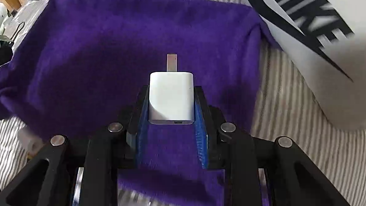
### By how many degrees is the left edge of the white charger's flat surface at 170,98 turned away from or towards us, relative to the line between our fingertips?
6° away

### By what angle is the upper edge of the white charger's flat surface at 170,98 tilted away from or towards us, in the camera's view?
10° away

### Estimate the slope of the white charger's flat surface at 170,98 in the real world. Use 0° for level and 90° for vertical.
8°

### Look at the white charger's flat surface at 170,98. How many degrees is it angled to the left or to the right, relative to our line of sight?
7° left

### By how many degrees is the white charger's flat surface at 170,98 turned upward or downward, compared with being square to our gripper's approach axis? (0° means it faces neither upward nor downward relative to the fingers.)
41° up

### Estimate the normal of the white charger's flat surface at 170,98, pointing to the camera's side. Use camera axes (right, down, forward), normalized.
x=-0.05, y=-0.14, z=-0.99

